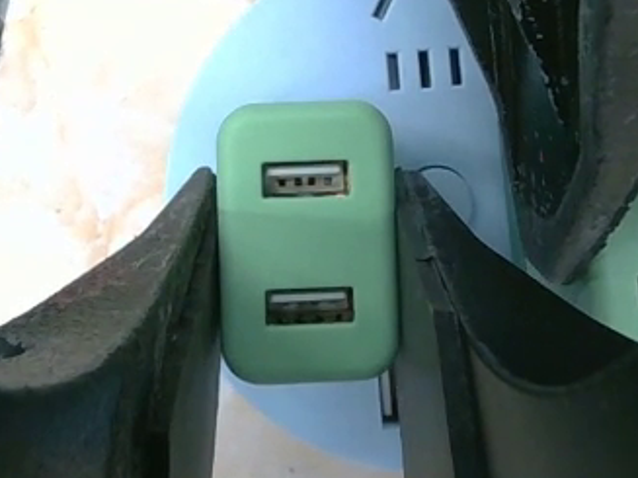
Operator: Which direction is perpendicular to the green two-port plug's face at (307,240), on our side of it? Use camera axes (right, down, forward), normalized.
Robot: x=0.06, y=0.15, z=-0.99
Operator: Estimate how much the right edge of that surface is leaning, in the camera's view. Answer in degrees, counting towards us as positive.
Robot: -3
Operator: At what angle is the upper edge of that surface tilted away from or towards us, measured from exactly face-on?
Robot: 9° towards us.
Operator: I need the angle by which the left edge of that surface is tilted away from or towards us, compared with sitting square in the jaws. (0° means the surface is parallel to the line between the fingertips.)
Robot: 4° towards us.
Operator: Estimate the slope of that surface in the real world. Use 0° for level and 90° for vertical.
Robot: 2°.
